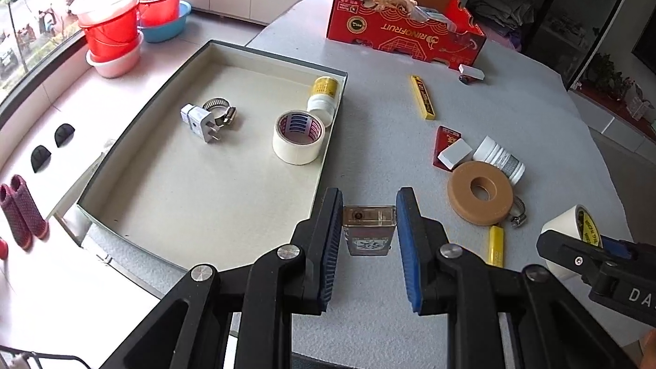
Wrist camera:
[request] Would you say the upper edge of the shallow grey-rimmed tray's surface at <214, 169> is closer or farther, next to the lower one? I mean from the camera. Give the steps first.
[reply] Normal (right, down, forward): x=0.17, y=-0.54, z=-0.82
Result: farther
